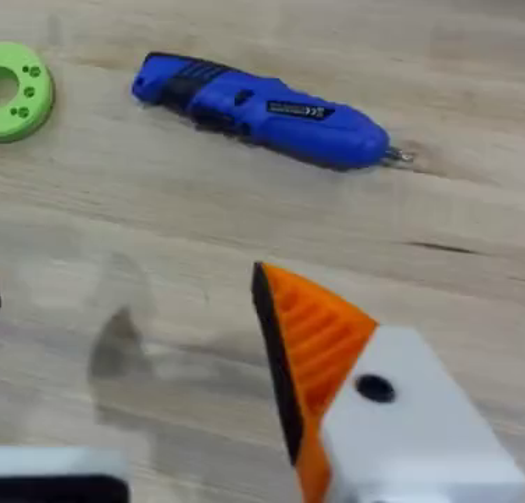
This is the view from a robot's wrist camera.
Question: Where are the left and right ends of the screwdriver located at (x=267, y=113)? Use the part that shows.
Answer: (x=138, y=68) and (x=410, y=164)

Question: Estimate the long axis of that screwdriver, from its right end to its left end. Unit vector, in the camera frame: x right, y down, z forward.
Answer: x=-0.92, y=-0.38, z=-0.08

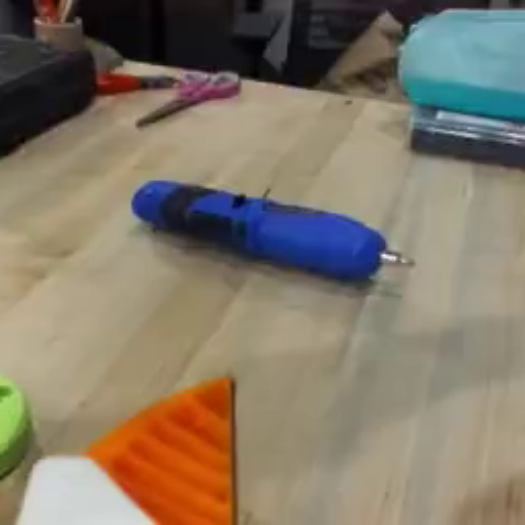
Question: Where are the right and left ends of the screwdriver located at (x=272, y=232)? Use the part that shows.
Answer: (x=412, y=267) and (x=133, y=197)

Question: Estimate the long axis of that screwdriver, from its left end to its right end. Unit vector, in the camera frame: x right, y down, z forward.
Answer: x=0.91, y=0.24, z=-0.35

